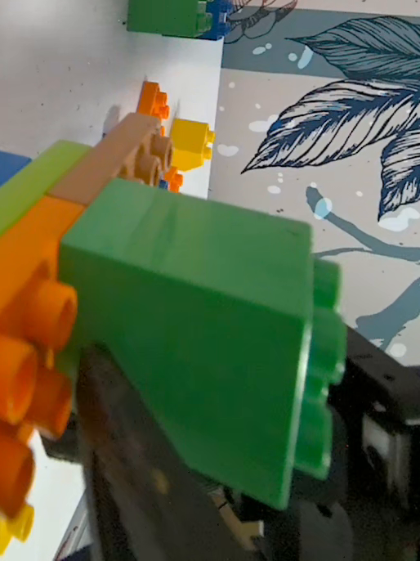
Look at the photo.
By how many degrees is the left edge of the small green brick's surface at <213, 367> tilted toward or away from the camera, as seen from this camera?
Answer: 6° away
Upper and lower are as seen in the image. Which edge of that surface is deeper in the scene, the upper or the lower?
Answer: lower
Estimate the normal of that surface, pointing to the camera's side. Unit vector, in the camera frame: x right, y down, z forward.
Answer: (-0.08, 0.47, -0.88)
